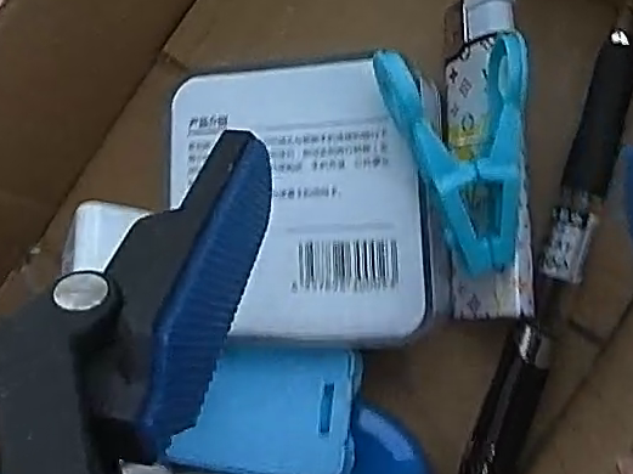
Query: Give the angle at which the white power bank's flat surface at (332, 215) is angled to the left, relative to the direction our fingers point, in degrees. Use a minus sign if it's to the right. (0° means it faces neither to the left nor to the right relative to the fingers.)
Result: 15
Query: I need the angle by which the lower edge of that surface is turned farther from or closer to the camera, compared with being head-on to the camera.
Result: 4° closer to the camera.
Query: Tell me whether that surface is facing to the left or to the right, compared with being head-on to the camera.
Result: To the left.
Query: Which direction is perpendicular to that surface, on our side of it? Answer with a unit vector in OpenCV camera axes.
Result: [-0.37, -0.03, -0.93]
